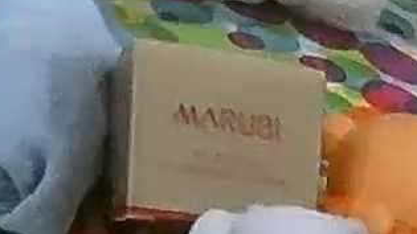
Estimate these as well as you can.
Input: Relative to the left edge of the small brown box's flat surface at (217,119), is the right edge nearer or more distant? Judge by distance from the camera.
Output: more distant
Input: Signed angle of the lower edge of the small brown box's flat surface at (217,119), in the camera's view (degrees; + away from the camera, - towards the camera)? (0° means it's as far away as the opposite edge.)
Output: -17
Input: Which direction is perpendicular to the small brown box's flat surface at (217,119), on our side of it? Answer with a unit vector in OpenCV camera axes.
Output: (0.26, -0.29, -0.92)
